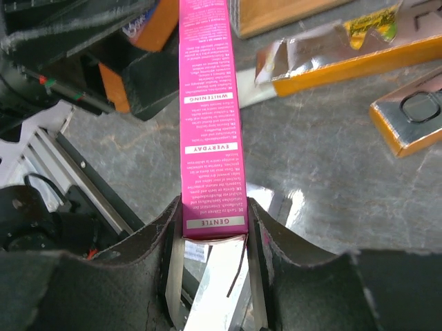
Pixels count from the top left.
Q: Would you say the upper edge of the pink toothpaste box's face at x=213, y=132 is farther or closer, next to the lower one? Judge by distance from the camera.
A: Farther.
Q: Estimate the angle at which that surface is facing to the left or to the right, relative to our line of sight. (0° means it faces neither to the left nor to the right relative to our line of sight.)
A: 6 deg left.
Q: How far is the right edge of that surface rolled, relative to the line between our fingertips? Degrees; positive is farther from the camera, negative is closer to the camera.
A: -4
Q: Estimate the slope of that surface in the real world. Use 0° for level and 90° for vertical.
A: 25 deg.
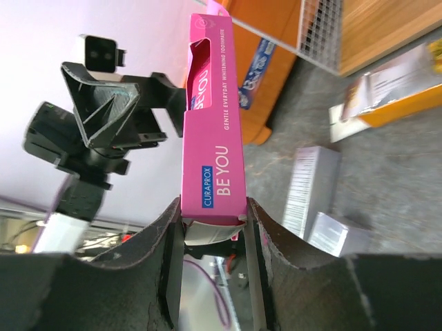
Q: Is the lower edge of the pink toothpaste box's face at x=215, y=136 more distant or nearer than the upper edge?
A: Nearer.
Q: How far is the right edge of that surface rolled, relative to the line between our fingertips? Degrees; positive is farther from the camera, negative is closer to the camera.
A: 5
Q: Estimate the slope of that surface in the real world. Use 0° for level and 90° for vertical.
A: 70 deg.
